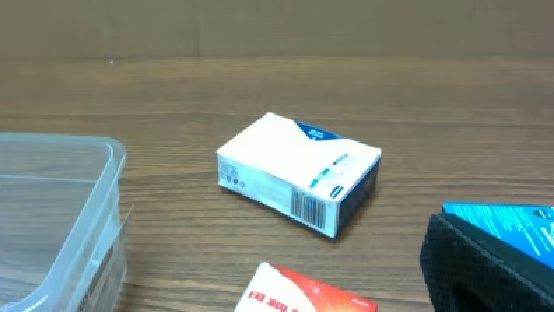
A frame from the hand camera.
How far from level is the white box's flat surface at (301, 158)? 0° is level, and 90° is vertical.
2°
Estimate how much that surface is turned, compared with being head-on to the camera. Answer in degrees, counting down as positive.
-55
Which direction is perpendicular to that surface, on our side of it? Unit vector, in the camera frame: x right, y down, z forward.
[0.03, -0.82, -0.57]
